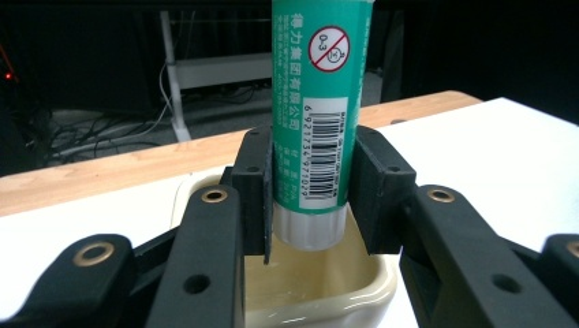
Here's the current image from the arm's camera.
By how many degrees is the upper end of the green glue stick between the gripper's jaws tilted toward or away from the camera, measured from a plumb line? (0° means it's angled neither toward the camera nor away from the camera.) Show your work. Ends: upper 316,0; lower 311,249
Axis, lower to upper (right, down, forward): x=-0.01, y=-0.89, z=-0.45
Up: x=0.03, y=-0.85, z=-0.53
Result: 5 deg away
